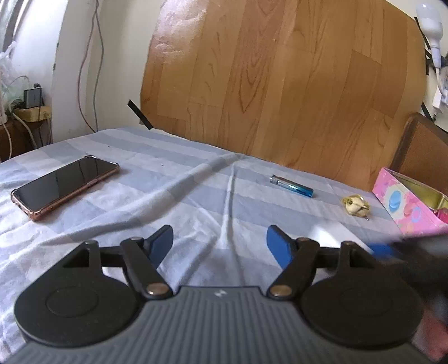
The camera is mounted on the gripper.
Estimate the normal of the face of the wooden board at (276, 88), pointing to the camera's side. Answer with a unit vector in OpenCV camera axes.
x=-0.19, y=0.43, z=-0.88

